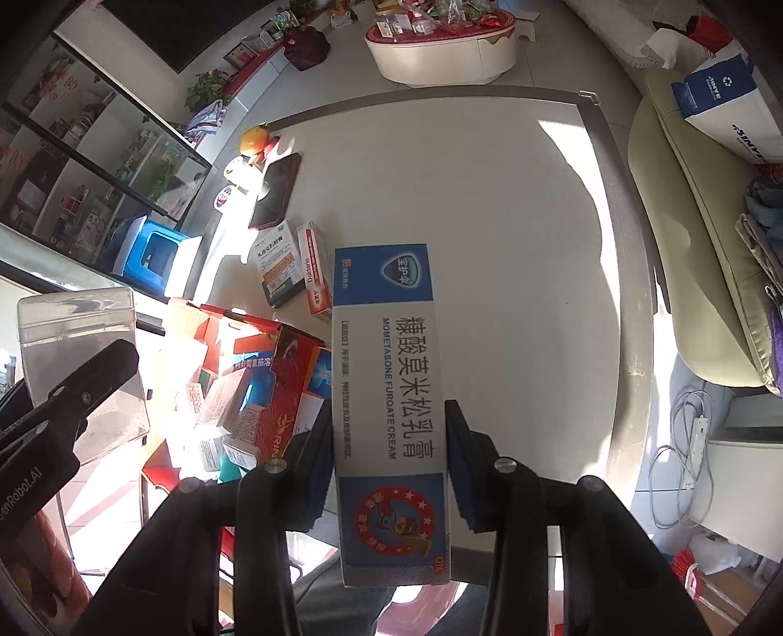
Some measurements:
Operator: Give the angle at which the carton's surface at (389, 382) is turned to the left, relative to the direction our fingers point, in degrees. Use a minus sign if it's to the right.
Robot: 3
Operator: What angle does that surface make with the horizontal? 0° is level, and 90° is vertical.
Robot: 16 degrees
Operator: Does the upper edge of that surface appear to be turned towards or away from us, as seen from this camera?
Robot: Away
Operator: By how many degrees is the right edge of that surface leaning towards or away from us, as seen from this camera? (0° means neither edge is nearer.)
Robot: Towards by 2 degrees
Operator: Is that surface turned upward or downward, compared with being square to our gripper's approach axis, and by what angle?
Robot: Up by 35 degrees
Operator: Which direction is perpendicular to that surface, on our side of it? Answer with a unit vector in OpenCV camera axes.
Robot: x=-0.03, y=-0.38, z=-0.92
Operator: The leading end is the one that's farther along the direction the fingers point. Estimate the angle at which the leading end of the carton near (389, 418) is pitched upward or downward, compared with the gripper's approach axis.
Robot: Up by 54 degrees
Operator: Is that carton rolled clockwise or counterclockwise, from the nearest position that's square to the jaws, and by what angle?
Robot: CCW by 3 degrees
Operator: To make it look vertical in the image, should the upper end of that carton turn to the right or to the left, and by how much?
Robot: Turn it right by 2 degrees
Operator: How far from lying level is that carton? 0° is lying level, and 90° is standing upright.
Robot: 6 degrees
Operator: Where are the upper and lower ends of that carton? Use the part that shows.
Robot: (382, 245) and (397, 587)
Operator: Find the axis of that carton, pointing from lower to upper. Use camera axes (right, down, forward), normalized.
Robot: x=-0.04, y=-0.92, z=0.40
